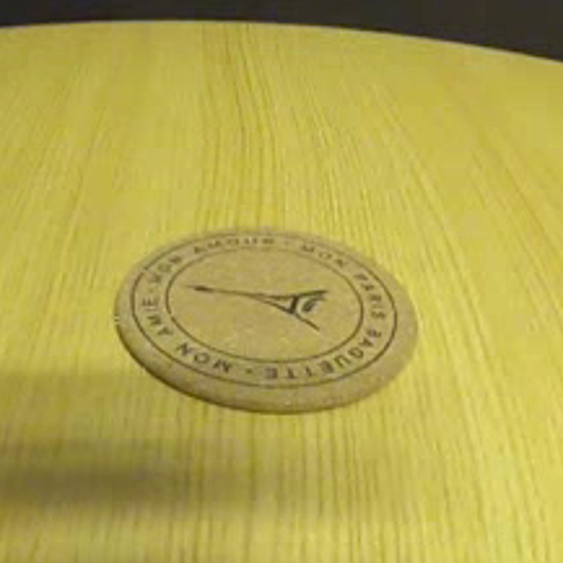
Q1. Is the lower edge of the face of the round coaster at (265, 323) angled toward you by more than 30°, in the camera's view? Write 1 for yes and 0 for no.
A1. 1

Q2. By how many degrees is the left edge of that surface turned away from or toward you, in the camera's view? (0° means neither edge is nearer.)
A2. Toward me by 5°.

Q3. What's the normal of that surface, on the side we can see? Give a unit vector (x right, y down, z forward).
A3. x=0.07, y=-0.79, z=-0.61

